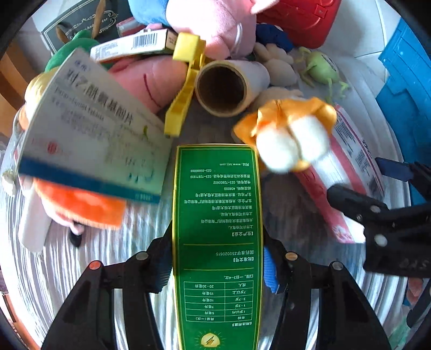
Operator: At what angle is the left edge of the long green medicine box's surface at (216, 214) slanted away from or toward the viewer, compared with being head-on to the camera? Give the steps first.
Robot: Normal (right, down, forward): (-0.01, -0.26, -0.97)
Result: 0°
